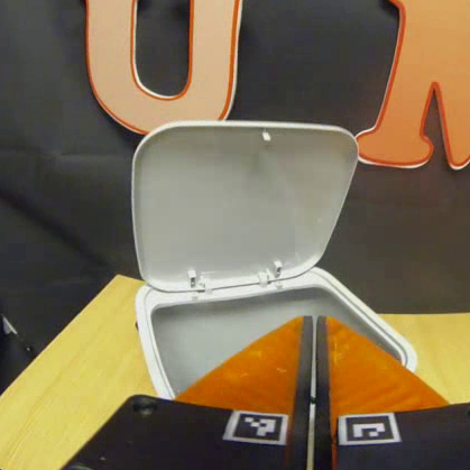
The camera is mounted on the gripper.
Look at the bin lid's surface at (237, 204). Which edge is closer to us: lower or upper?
upper
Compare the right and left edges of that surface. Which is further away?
right
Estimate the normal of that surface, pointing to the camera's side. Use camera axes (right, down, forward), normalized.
x=0.29, y=0.64, z=-0.71
